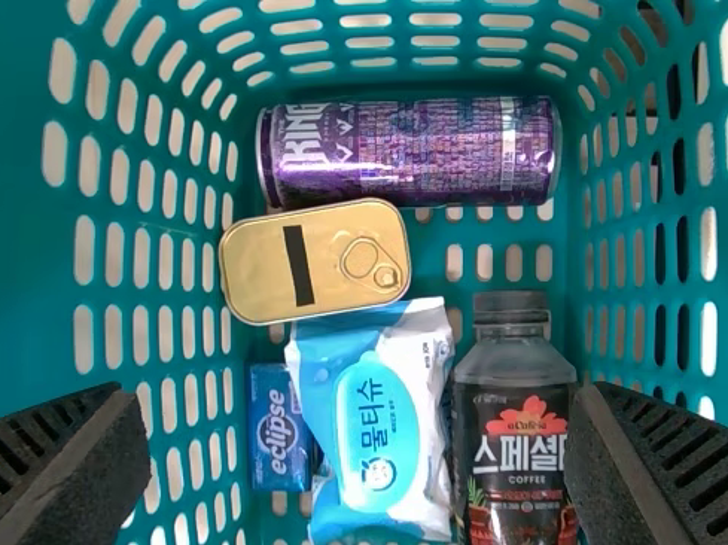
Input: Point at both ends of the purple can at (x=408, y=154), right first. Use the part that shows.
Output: (x=559, y=156) and (x=257, y=152)
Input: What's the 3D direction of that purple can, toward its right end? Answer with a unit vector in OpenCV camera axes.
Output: x=1.00, y=0.02, z=-0.09
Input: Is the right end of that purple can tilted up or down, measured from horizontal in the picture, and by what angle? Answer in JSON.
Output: {"direction": "down", "degrees": 1}
